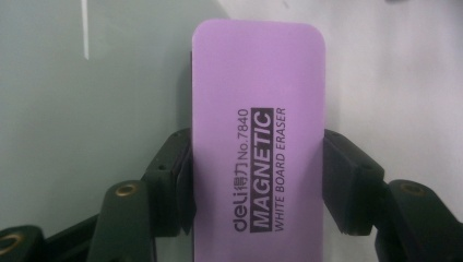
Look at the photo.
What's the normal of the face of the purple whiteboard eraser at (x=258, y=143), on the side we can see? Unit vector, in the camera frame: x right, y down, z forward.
[0.09, -0.04, -1.00]
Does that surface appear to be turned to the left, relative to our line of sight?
No.
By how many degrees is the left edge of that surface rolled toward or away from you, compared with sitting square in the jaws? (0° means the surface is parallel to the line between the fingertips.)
5 degrees toward me.
